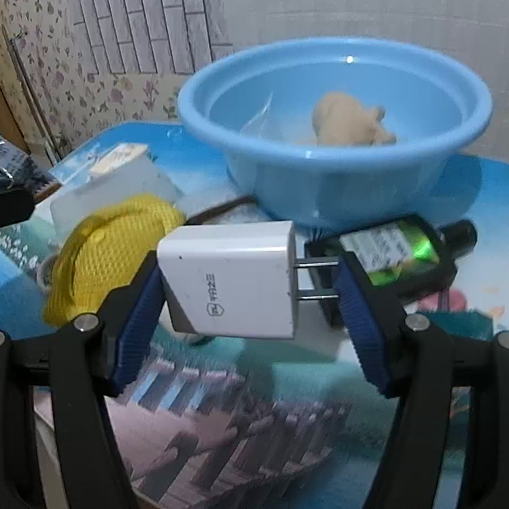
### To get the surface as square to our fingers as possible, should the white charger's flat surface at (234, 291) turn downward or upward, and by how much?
turn it 5 degrees down

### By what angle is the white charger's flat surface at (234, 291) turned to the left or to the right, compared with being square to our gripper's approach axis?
12 degrees left

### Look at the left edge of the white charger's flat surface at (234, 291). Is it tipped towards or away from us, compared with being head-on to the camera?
away

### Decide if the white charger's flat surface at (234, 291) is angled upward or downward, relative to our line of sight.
down

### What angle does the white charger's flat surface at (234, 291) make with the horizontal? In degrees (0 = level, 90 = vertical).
65 degrees

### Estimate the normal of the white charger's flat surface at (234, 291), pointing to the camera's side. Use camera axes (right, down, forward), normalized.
[-0.19, 0.40, -0.89]

